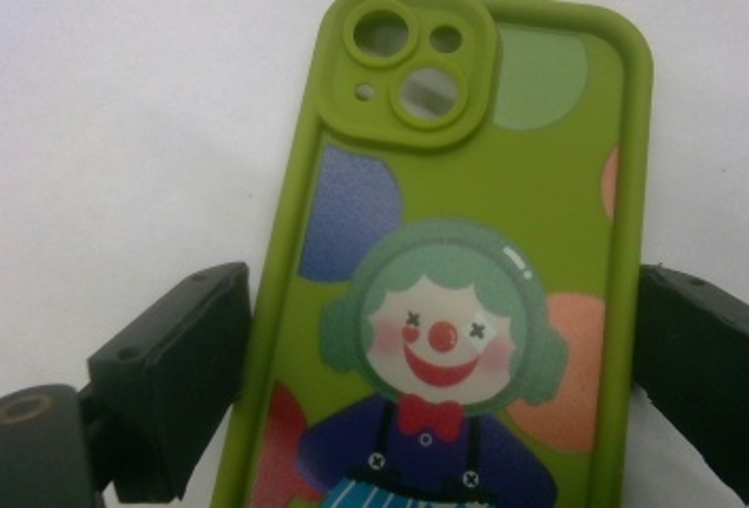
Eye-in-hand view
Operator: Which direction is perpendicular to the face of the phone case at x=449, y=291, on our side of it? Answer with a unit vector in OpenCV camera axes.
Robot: [-0.10, -0.18, -0.98]
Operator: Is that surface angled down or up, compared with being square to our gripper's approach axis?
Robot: up
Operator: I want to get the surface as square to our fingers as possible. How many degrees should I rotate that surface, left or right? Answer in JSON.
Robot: {"turn": "right", "degrees": 4}
